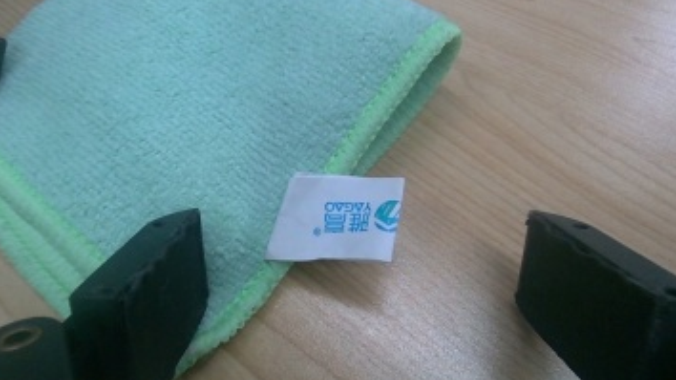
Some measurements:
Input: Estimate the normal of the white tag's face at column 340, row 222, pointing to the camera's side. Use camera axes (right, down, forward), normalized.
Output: [-0.17, -0.26, -0.95]
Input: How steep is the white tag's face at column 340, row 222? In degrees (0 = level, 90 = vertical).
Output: 18°.
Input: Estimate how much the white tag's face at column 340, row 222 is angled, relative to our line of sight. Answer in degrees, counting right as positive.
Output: -10
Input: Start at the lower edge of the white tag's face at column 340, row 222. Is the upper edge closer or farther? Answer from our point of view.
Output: Farther.
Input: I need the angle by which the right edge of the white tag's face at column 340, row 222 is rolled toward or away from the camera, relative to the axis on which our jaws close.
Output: Toward by 12°.
